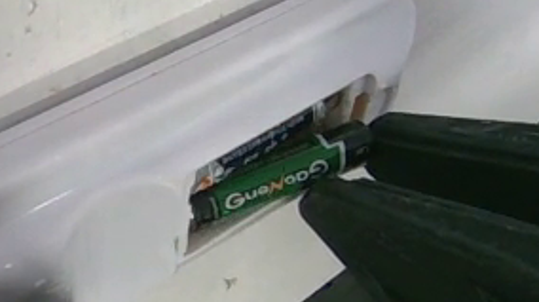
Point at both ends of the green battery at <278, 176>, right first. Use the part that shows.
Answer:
<372, 136> and <190, 214>
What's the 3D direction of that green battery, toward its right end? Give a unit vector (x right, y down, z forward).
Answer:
[0.75, -0.32, 0.58]
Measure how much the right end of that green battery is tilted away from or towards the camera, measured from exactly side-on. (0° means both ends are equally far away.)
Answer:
Away by 36 degrees
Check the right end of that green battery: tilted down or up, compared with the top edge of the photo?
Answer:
Up
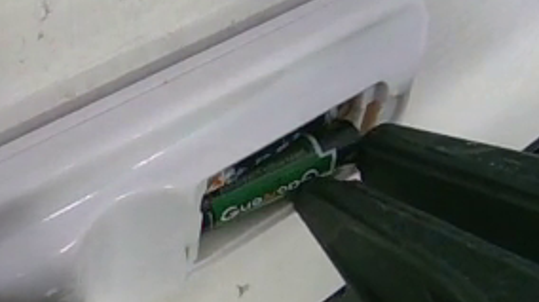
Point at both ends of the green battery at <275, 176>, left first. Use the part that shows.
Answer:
<202, 222> and <353, 128>
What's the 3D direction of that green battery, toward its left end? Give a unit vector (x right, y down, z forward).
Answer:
[-0.69, 0.43, -0.58]
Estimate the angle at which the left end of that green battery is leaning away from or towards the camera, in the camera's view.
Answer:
Towards by 35 degrees
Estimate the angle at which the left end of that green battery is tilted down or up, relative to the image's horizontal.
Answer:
Down by 32 degrees
